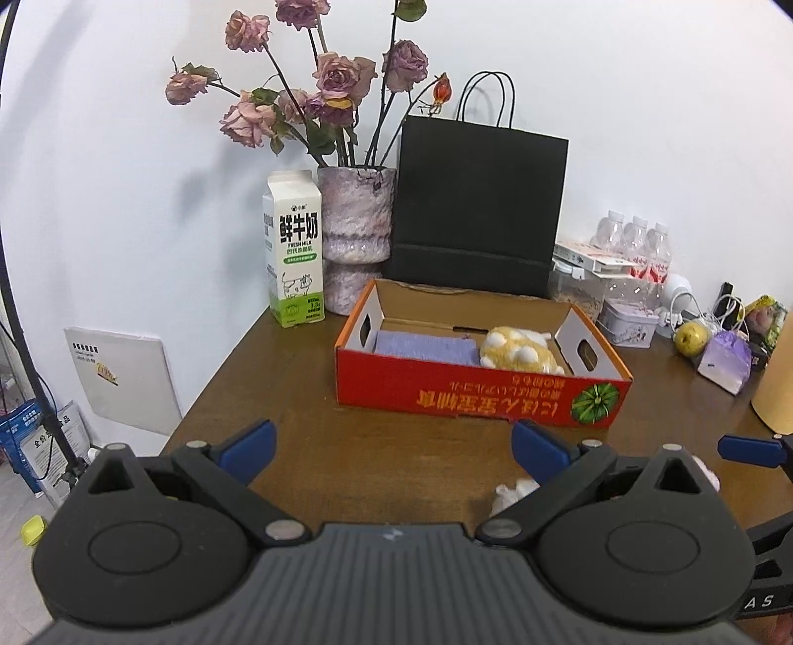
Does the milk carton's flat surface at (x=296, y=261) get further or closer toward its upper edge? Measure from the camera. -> Closer
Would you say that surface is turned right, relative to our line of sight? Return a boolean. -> True
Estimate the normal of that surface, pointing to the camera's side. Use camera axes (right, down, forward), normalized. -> x=0.54, y=0.39, z=-0.75
